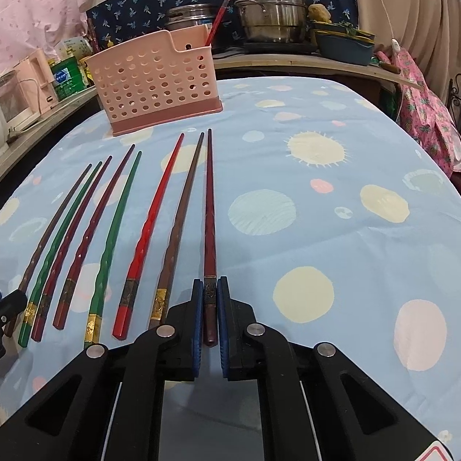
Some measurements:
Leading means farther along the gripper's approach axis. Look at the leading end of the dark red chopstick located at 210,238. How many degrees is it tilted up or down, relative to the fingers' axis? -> 34° up.
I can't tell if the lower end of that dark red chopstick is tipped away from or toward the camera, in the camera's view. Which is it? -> Toward the camera.
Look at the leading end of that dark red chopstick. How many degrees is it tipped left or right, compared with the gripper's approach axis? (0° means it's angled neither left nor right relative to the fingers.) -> 1° left.
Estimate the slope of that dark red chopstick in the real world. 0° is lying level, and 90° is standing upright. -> 1°.
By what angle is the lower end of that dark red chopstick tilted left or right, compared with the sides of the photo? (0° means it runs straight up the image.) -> 0°.
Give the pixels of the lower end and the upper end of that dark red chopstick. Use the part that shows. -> 210,347 and 209,129
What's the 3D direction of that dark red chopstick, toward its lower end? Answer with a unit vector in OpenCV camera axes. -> [0.06, 0.75, -0.66]
